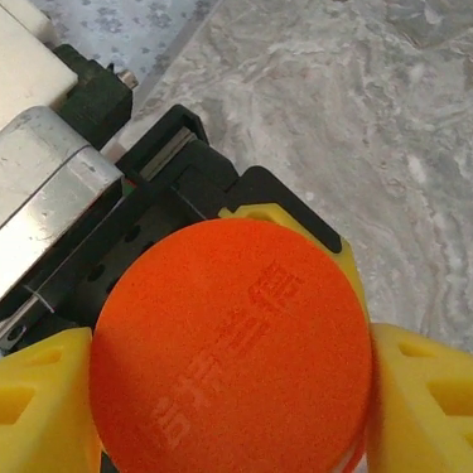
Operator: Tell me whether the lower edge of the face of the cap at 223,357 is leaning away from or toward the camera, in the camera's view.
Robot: toward
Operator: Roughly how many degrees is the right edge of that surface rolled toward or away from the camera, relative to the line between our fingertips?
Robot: toward by 5°
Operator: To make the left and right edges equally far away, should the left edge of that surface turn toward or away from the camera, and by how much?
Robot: turn it toward the camera by 6°
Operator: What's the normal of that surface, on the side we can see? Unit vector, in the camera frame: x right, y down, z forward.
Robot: x=-0.08, y=-0.40, z=-0.91
